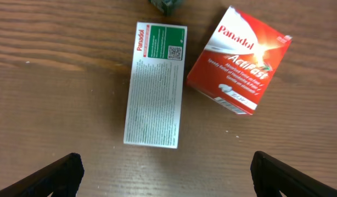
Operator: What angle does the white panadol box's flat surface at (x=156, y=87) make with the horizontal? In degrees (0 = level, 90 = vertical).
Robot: 1°
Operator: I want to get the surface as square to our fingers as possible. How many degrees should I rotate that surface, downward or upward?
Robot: turn it down by 32°
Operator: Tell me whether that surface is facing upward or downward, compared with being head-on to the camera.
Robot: up
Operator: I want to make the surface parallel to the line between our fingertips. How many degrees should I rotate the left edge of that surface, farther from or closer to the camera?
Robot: 0°
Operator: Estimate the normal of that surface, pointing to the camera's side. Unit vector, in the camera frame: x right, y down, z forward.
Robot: x=0.03, y=-0.11, z=-0.99
